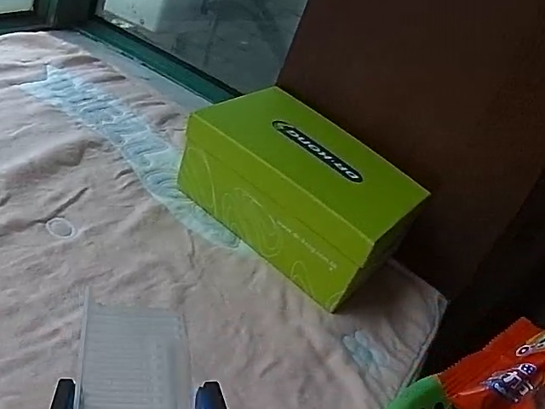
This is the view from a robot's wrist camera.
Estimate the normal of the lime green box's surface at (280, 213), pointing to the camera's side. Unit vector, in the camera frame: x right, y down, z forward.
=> [-0.58, 0.32, -0.75]
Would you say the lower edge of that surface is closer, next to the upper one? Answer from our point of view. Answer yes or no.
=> No.
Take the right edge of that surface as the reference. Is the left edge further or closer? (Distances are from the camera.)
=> Further.
